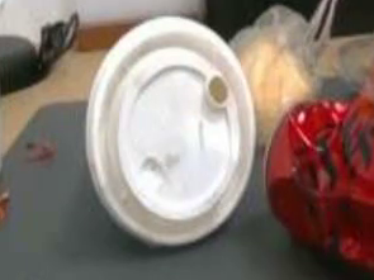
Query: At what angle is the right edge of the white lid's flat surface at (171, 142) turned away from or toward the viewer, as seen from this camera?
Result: 9° away
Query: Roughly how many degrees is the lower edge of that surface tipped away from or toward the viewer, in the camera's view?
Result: 0°
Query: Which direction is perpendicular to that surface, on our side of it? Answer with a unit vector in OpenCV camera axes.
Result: [0.19, -0.01, -0.98]
